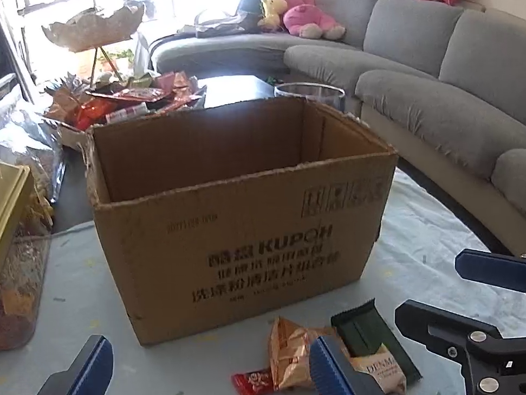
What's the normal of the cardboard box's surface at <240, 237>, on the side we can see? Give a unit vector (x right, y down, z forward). (0.41, 0.53, -0.74)
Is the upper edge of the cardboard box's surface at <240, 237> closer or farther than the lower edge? Closer.
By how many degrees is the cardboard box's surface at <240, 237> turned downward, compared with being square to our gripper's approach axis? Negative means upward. 27
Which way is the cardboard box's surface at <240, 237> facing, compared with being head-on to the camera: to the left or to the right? Right.
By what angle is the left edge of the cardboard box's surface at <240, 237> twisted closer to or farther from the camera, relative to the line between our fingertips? 17 deg closer.
